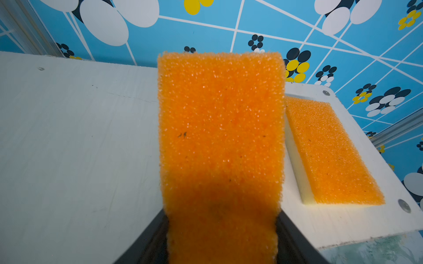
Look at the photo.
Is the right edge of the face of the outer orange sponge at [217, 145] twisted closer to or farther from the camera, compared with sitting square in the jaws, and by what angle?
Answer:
Farther from the camera by 2°.
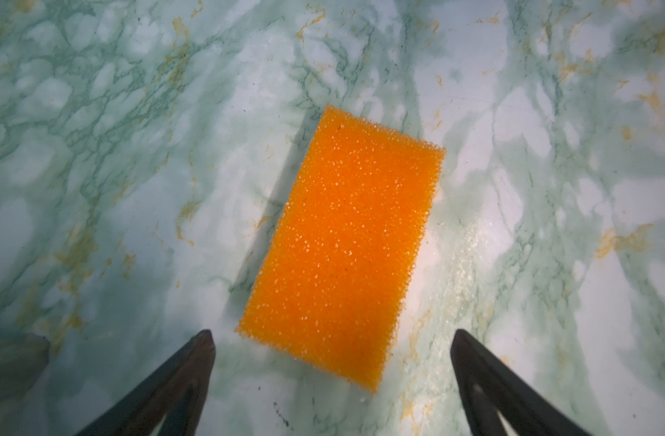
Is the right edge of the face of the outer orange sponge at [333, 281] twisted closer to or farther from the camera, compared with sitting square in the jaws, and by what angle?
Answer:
Farther from the camera by 2°.
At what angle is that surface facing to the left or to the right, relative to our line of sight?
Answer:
To the right by 3°.
